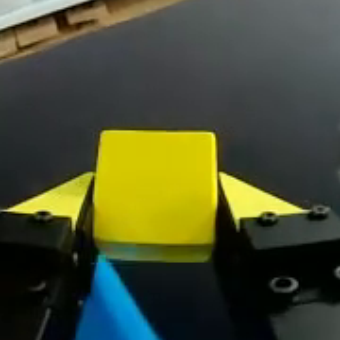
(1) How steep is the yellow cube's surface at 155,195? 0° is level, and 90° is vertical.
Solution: 14°
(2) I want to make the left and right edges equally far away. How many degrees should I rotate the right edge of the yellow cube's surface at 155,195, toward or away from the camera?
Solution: turn it away from the camera by 3°
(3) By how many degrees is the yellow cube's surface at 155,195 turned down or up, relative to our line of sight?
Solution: up by 14°
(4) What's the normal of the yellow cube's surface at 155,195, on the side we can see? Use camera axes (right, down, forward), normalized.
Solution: x=-0.02, y=-0.31, z=-0.95
